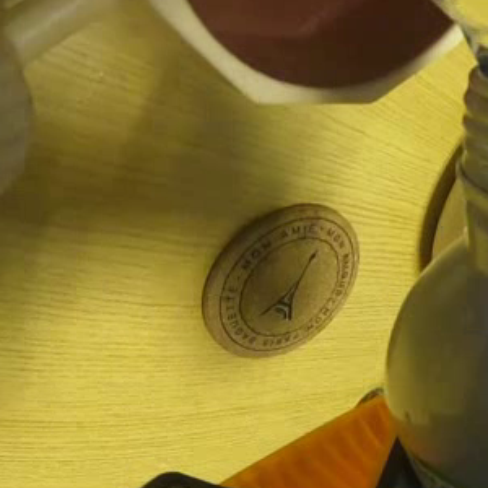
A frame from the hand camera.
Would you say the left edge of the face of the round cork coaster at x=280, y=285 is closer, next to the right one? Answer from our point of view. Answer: Yes
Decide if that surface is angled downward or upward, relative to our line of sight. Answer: Downward
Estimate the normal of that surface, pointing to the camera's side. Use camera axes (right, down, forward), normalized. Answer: x=0.52, y=0.40, z=-0.75
